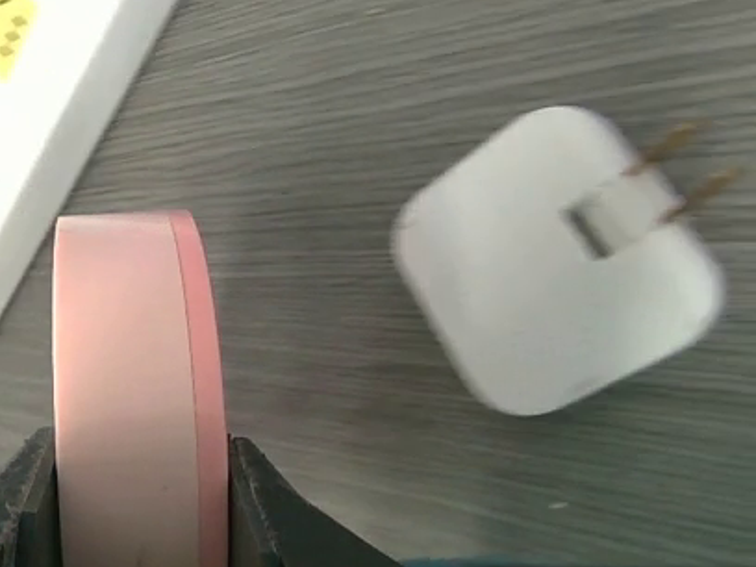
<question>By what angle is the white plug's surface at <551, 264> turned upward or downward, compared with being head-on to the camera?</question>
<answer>5 degrees up</answer>
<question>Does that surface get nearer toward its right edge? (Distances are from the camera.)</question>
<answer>Yes</answer>
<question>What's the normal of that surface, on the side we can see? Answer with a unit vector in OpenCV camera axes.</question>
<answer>(-0.41, -0.07, -0.91)</answer>
